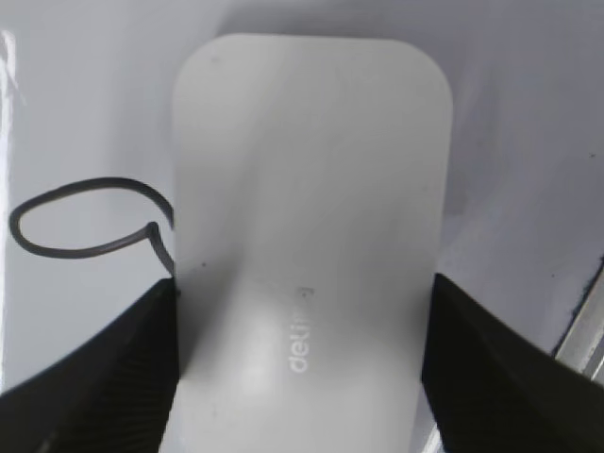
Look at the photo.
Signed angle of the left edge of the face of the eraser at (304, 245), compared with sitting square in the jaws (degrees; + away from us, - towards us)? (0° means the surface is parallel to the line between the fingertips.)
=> 3
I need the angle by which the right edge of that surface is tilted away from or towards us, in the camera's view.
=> 2 degrees towards us
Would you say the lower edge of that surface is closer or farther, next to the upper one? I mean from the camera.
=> farther
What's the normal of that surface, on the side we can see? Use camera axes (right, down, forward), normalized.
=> x=-0.03, y=0.25, z=-0.97
